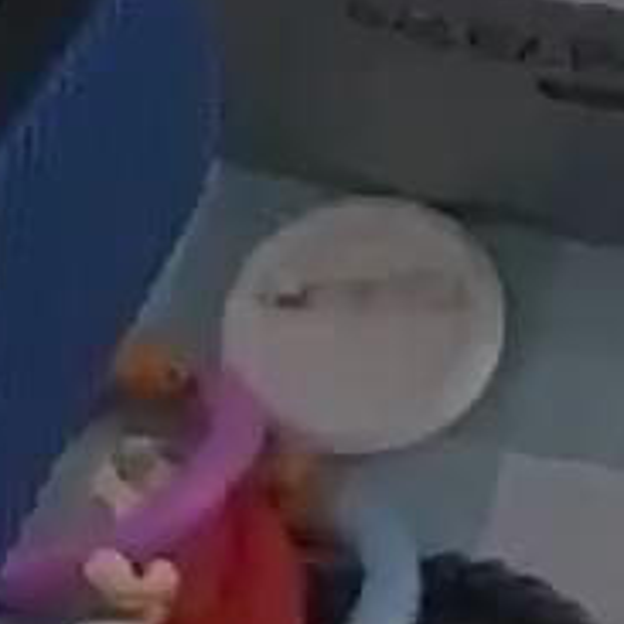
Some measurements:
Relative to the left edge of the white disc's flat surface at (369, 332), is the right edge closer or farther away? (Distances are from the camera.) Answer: Closer.
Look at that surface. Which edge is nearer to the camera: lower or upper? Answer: Lower.
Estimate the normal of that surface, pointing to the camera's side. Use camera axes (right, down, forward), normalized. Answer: [-0.35, -0.43, -0.83]
